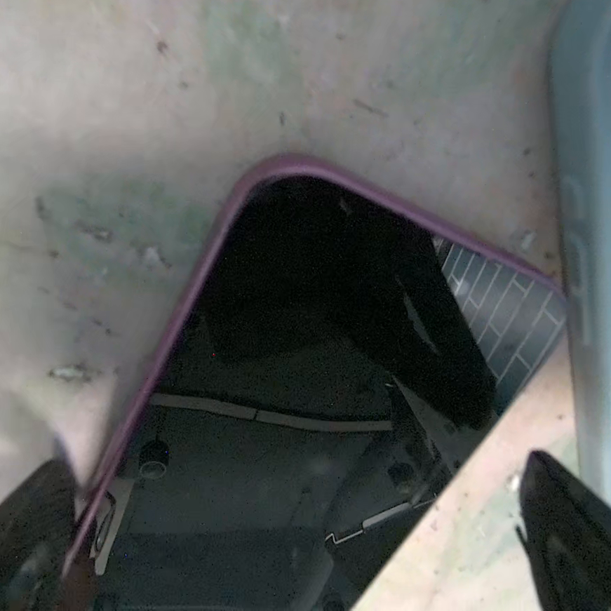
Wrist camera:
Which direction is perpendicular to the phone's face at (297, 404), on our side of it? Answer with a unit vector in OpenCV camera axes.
x=0.23, y=0.54, z=-0.81

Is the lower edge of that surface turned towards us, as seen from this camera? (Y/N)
N

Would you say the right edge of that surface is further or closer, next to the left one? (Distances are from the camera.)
further

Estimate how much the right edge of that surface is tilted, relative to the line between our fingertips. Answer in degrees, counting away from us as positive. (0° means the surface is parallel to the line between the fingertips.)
11

